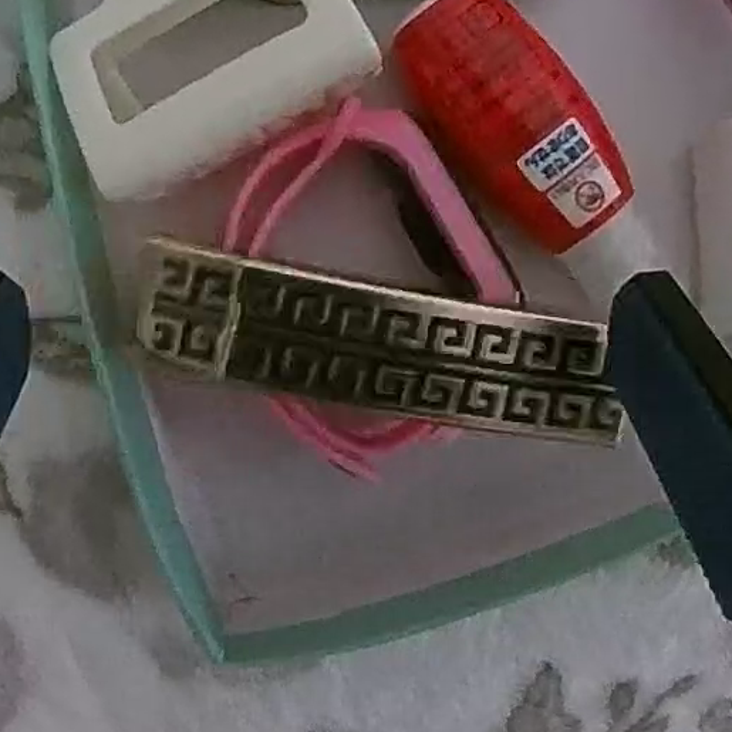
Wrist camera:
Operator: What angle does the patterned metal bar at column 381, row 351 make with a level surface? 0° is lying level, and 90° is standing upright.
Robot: 2°
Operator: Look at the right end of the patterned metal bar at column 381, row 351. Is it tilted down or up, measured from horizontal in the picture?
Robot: down
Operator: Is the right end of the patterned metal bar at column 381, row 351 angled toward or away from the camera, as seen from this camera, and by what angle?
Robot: 6° away from the camera
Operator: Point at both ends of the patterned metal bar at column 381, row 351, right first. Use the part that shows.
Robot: column 630, row 395 and column 135, row 290
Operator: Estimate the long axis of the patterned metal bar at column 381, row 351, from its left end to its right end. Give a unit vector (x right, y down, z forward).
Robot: (0.97, 0.22, 0.09)
